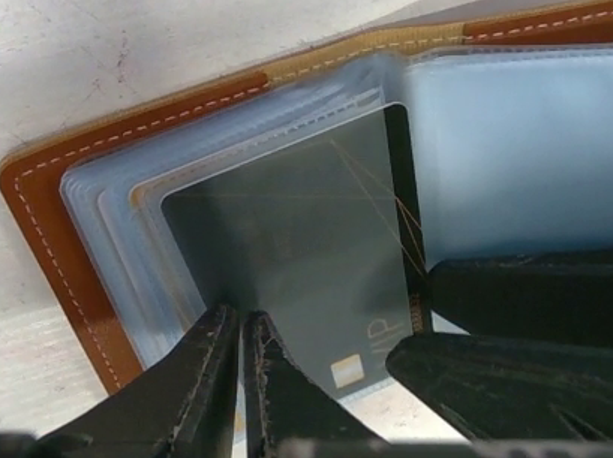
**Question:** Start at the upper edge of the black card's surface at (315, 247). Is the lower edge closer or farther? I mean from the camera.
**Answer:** Farther.

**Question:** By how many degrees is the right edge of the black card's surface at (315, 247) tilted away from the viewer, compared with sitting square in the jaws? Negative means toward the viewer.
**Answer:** 18

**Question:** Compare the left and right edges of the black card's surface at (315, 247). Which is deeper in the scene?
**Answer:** Right.

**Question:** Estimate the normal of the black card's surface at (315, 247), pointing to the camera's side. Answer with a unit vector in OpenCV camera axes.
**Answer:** (0.35, 0.53, -0.78)

